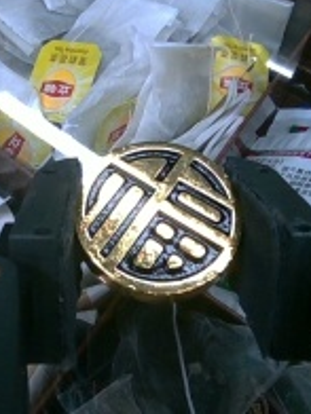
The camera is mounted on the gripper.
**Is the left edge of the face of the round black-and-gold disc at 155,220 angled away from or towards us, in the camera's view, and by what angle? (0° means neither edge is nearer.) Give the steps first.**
Normal (right, down, forward): [0.00, -0.52, -0.86]
Result: 0°

